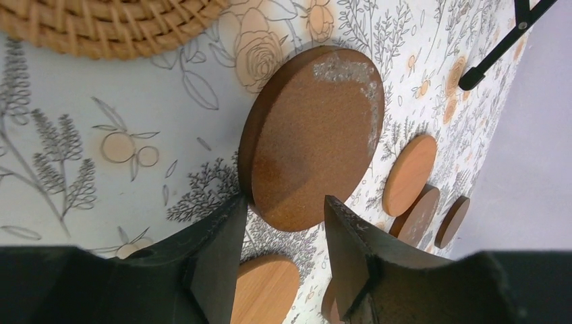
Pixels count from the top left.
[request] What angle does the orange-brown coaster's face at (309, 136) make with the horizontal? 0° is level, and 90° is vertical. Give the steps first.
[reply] Normal (right, down, forward): [0.64, 0.37, -0.67]
Up: [0.66, 0.38, -0.65]
Result: 2 degrees
